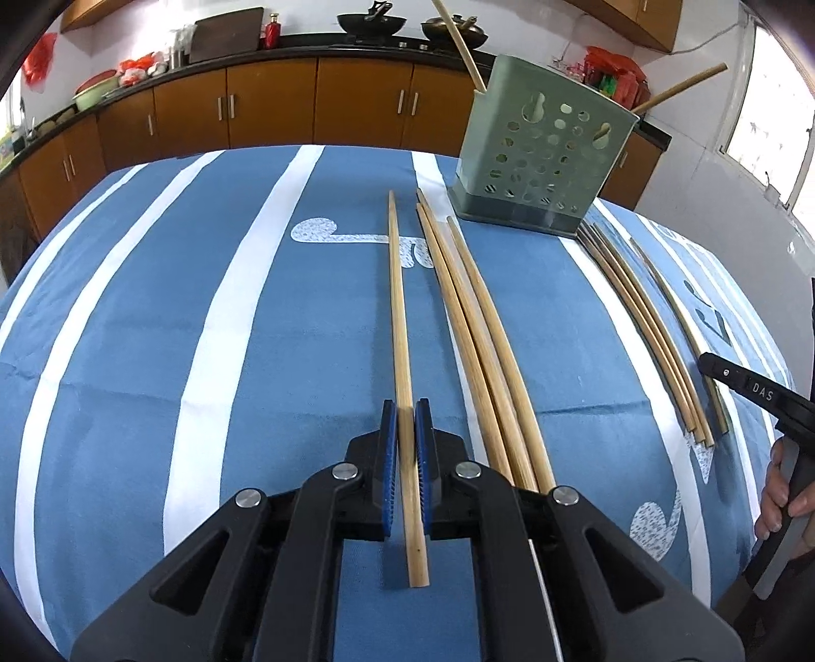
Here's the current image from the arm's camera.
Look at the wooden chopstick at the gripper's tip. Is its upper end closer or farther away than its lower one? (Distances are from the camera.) Farther away.
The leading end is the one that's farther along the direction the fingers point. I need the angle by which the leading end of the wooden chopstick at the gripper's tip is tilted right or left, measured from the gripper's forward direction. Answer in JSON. {"direction": "left", "degrees": 4}
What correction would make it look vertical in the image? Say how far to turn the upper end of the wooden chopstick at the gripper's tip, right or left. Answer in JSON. {"turn": "right", "degrees": 4}
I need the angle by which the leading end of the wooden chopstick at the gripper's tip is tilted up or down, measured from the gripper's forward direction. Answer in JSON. {"direction": "up", "degrees": 35}
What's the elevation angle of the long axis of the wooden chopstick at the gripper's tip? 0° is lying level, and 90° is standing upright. 1 degree.
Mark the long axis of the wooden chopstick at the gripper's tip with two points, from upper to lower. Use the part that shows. (391, 191) and (418, 587)
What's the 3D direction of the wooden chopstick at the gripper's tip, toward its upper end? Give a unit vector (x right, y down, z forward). x=-0.07, y=-0.77, z=0.63
